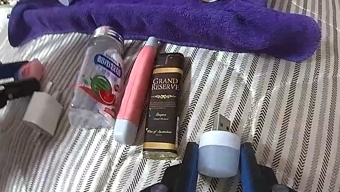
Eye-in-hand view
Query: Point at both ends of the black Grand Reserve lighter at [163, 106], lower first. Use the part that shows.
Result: [157, 160] and [172, 52]
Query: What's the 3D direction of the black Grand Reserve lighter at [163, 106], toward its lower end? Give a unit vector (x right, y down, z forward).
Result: [-0.12, 0.88, -0.46]
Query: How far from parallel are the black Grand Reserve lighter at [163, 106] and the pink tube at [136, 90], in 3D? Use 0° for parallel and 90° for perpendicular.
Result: 4°.
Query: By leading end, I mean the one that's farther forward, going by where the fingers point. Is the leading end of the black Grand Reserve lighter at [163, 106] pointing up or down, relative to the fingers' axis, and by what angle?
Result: 46° up.
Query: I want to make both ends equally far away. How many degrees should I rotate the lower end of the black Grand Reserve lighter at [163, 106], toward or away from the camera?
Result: Turn it 26° away from the camera.
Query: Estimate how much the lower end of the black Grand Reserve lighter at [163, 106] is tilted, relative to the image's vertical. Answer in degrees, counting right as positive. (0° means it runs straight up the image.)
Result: -8
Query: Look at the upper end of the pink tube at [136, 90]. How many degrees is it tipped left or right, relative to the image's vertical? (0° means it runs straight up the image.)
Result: 16° right.
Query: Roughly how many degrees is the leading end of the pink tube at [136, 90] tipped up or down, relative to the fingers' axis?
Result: 47° up.
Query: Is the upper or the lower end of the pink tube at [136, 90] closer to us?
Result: The lower end.
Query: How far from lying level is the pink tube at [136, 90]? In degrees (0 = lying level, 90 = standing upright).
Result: 1°.
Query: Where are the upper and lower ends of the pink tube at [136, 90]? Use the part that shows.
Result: [153, 36] and [123, 144]
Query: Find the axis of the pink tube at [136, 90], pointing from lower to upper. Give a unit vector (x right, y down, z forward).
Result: [0.18, -0.88, 0.44]
